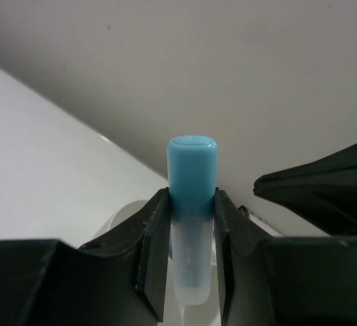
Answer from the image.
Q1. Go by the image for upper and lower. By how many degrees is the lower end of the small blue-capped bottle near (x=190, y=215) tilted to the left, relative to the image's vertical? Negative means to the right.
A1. 0

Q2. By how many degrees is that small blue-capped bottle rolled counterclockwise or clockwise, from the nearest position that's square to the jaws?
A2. CW by 2 degrees

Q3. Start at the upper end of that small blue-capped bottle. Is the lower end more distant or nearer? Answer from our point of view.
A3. more distant

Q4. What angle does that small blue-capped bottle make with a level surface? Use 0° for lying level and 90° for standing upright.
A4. 50 degrees

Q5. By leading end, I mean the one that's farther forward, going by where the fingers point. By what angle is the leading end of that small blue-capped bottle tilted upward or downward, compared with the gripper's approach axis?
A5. up by 68 degrees

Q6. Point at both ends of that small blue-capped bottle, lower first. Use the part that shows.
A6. (x=191, y=304) and (x=190, y=136)

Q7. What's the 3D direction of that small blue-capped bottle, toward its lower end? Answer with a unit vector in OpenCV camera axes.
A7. x=0.03, y=0.88, z=0.47

